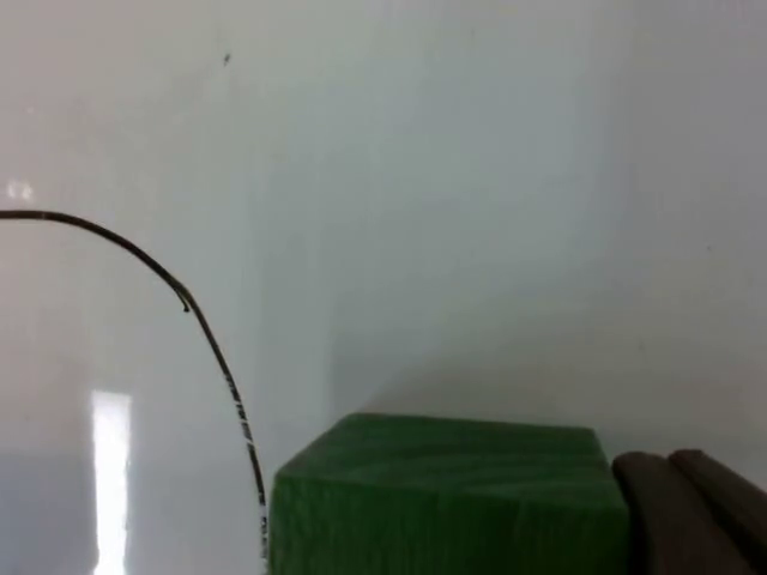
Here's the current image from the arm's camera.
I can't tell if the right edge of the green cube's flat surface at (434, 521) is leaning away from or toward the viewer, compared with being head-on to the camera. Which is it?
toward
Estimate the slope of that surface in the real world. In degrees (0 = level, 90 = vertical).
3 deg
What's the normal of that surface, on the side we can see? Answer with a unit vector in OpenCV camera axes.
(-0.23, -0.05, -0.97)
